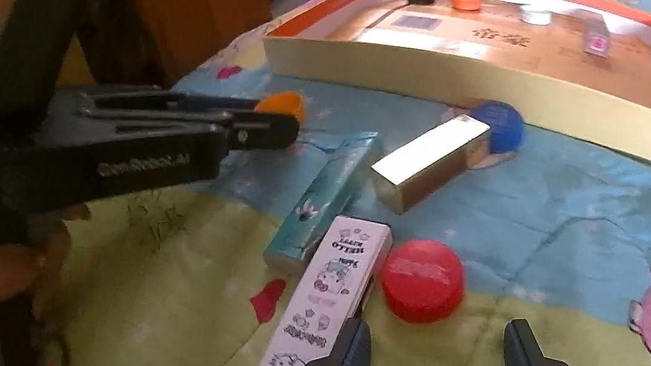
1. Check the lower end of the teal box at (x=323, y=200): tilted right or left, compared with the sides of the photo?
Left.
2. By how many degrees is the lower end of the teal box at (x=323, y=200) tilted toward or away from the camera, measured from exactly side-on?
34 degrees toward.
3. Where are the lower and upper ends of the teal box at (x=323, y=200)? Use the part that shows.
(x=277, y=272) and (x=373, y=129)
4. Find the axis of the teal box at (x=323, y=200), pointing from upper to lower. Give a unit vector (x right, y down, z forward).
(-0.48, 0.67, -0.57)
